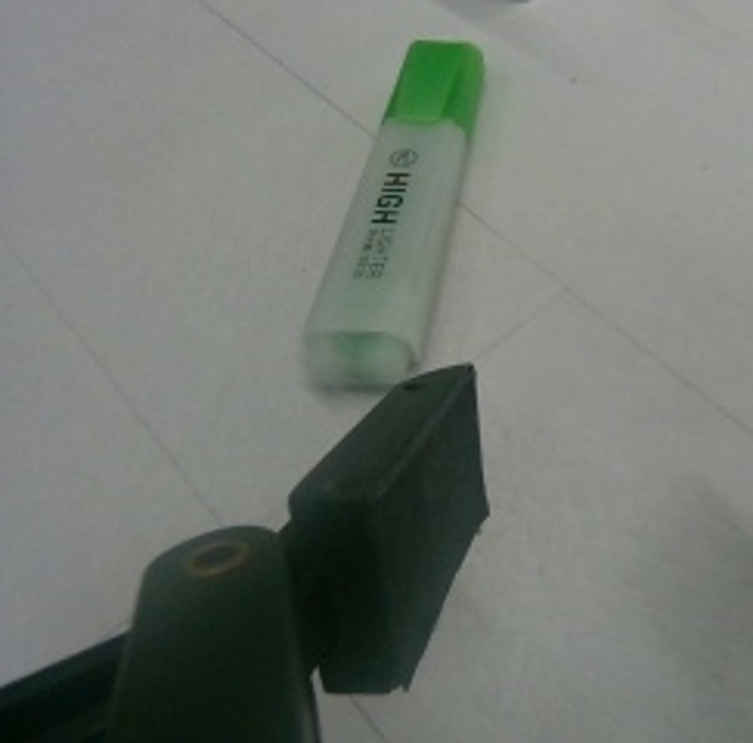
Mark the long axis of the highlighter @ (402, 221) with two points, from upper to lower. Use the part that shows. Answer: (459, 39) and (348, 394)
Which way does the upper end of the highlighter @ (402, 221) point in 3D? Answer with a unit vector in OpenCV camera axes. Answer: (0.22, -0.84, 0.50)
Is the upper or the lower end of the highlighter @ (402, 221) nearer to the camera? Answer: lower
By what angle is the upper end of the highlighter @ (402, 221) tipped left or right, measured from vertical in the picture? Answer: right by 17°
